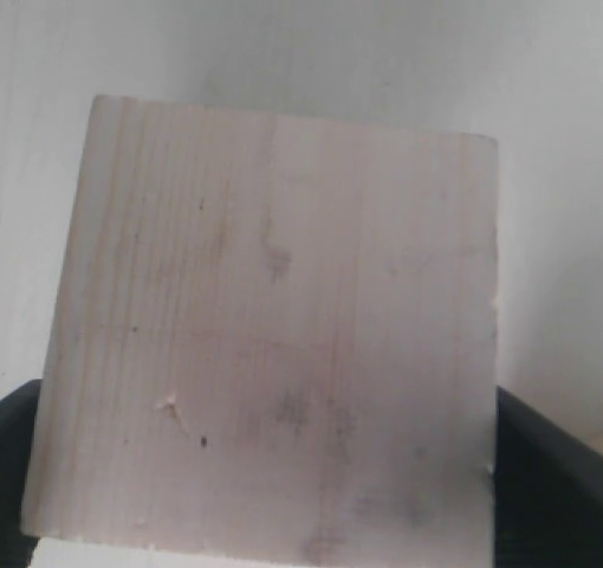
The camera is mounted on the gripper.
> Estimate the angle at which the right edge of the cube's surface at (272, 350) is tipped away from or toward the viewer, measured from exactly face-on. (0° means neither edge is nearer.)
Away by 2 degrees
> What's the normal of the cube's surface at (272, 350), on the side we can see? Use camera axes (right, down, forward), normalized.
[0.09, -0.14, -0.99]
